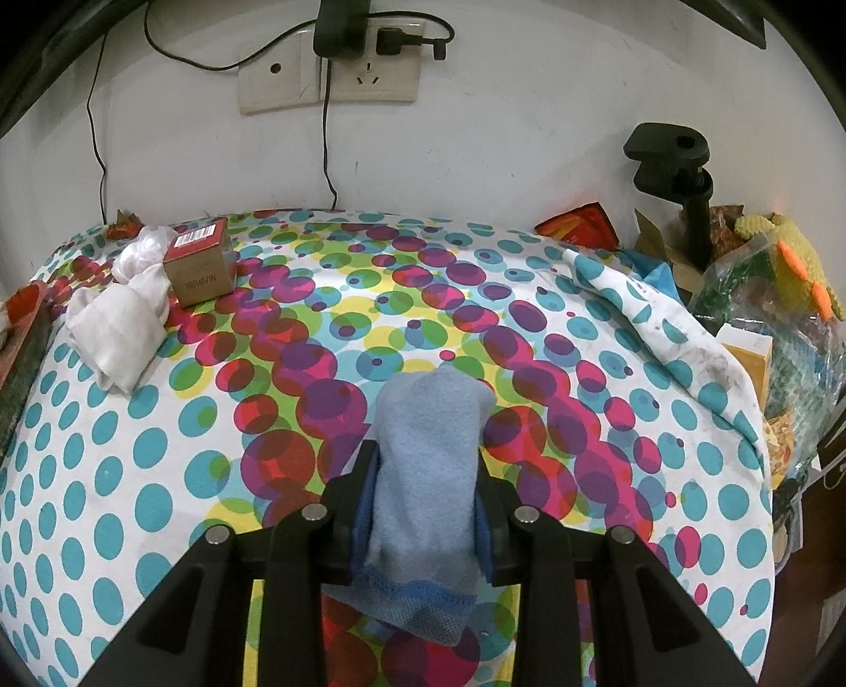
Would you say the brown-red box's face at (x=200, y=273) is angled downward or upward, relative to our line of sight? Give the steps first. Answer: Normal (right, down, forward): [0.42, 0.69, -0.59]
Result: downward
